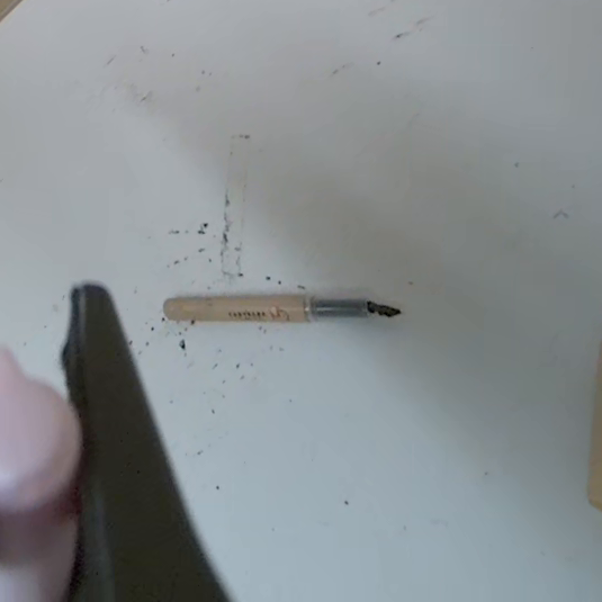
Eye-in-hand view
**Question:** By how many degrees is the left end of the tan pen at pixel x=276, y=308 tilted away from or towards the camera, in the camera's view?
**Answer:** Away by 19 degrees

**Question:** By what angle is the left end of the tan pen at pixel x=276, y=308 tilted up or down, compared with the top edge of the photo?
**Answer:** Down by 1 degree

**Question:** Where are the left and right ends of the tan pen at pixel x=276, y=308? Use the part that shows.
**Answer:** x=163, y=309 and x=398, y=307

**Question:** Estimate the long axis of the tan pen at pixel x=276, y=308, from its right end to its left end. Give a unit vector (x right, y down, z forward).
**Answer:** (-0.95, 0.09, 0.30)

